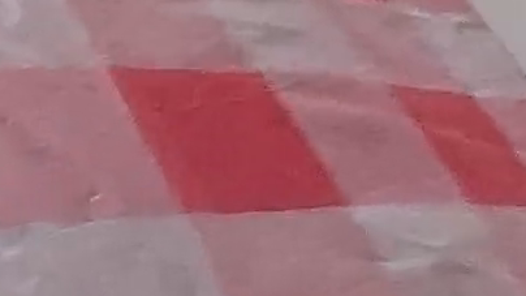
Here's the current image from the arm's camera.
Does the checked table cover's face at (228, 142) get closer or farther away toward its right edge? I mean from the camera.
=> Farther away
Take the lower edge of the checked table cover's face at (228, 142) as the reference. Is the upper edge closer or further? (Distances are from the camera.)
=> Further
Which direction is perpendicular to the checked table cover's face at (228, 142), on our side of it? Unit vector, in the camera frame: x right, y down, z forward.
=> x=0.42, y=-0.71, z=-0.57
